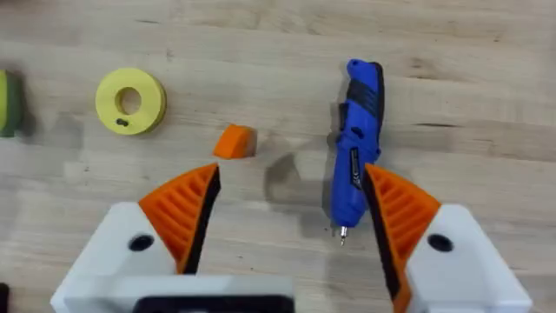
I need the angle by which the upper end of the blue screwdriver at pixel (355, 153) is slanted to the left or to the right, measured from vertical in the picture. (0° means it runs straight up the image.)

10 degrees to the right

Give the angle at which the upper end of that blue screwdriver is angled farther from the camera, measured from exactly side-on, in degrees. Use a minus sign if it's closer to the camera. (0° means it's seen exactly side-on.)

4

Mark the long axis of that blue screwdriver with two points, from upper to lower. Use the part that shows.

(371, 60) and (338, 244)

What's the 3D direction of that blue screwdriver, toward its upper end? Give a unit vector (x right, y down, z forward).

x=0.18, y=-0.98, z=0.02

